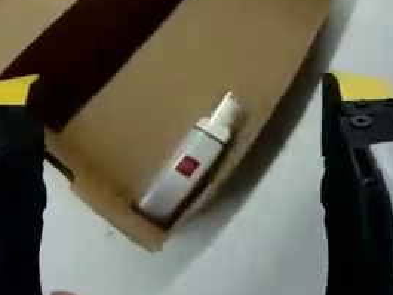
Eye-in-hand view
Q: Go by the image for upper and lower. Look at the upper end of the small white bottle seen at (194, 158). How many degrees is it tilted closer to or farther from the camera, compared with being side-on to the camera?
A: Farther from the camera by 7 degrees.
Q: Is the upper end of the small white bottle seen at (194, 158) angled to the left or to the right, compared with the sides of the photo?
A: To the right.
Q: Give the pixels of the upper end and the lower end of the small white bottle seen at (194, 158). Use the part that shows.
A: (237, 96) and (147, 216)
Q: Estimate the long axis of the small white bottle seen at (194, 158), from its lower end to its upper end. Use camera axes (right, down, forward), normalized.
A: x=0.55, y=-0.82, z=0.15
